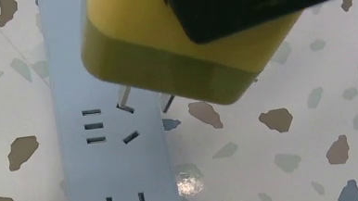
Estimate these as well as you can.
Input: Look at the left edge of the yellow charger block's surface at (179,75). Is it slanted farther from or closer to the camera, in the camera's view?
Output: closer
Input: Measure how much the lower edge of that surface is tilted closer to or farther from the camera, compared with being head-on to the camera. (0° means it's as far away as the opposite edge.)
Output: 47 degrees farther
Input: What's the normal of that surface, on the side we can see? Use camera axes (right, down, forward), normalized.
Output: x=0.12, y=0.76, z=-0.63
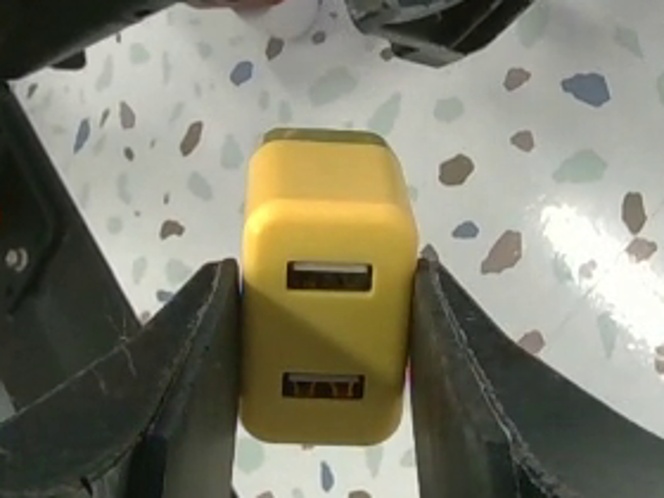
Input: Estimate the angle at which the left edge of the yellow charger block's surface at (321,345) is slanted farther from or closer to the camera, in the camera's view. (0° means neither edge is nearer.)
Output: 2 degrees closer
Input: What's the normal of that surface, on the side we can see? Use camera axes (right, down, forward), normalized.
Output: x=0.03, y=0.37, z=-0.93
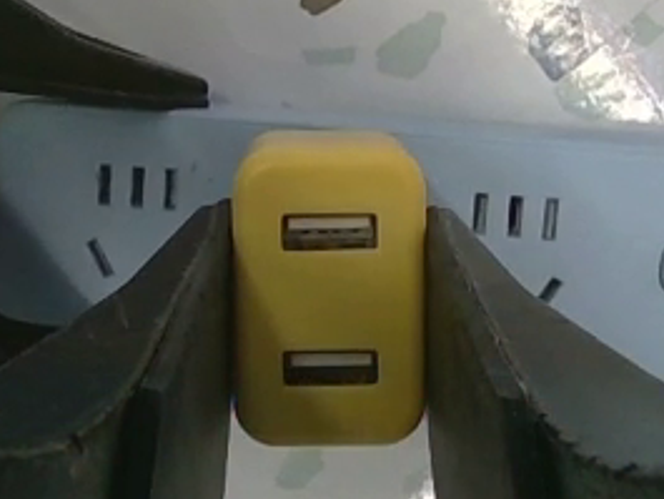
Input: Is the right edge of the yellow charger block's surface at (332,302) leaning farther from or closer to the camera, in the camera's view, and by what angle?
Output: 2 degrees farther
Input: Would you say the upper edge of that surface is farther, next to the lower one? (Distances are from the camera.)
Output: no
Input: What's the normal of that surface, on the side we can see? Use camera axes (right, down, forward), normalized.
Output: x=0.03, y=0.20, z=-0.98
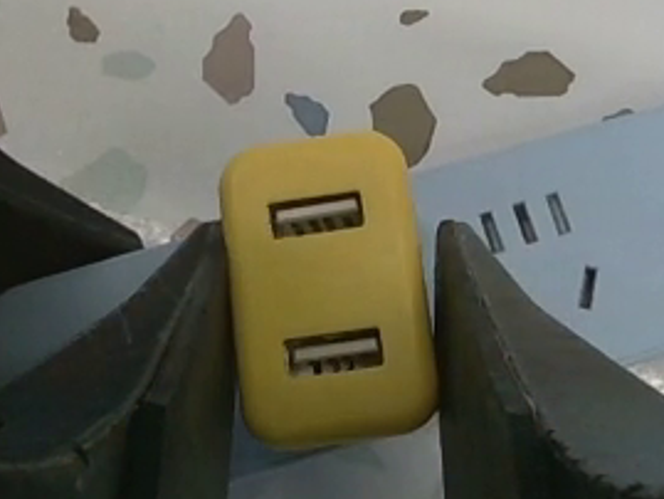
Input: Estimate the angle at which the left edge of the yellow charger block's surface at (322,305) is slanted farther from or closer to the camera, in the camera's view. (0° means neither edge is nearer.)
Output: 0 degrees
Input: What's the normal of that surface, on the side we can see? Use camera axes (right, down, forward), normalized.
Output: x=0.01, y=-0.02, z=-1.00
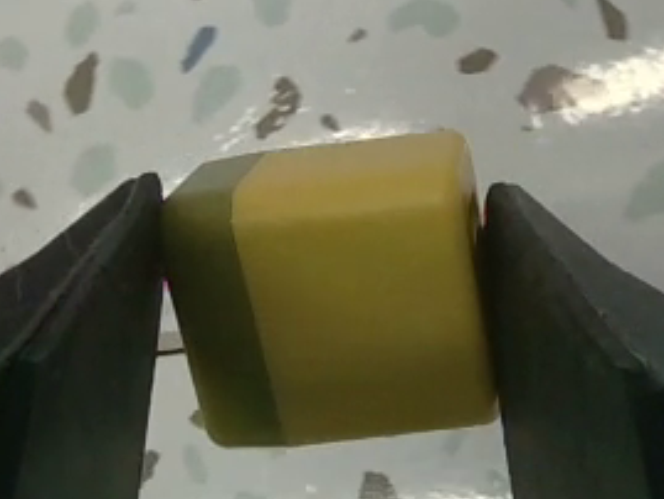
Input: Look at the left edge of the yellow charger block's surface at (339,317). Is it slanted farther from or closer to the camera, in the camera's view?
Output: farther
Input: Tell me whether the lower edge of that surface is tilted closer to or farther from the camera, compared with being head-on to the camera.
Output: farther
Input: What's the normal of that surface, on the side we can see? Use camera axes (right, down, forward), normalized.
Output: x=-0.13, y=0.37, z=-0.92
